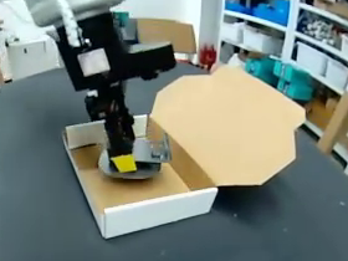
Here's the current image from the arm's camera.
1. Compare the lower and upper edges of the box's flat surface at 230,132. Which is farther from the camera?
upper
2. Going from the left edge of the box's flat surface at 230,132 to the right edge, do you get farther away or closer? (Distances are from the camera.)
closer
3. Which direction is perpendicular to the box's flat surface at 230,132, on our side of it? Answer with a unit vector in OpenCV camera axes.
x=-0.34, y=-0.66, z=-0.67
